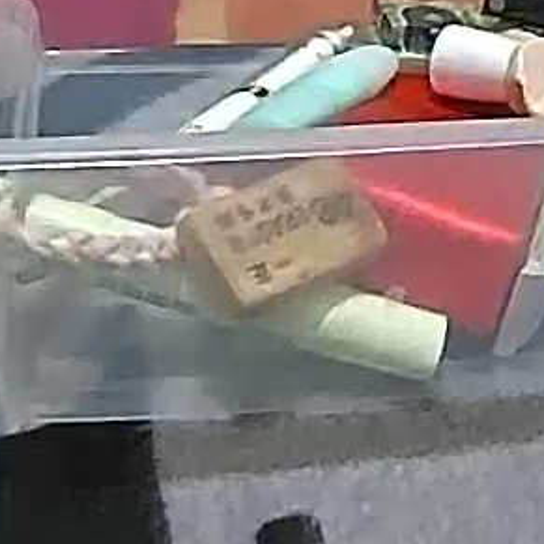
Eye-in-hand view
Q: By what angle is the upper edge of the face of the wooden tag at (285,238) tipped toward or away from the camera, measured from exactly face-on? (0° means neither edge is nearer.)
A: 43 deg toward the camera.
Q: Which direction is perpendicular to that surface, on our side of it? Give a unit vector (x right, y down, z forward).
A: x=0.14, y=0.70, z=-0.70
